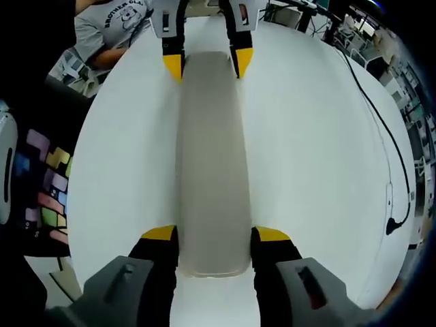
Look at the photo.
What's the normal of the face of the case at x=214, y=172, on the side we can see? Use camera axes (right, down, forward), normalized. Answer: [0.04, -0.25, -0.97]
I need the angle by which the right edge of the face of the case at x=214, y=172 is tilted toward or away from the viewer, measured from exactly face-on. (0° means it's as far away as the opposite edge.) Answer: away from the viewer by 1°
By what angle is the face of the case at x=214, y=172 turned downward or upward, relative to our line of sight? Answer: upward by 11°
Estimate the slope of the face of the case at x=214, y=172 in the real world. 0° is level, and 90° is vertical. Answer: 3°
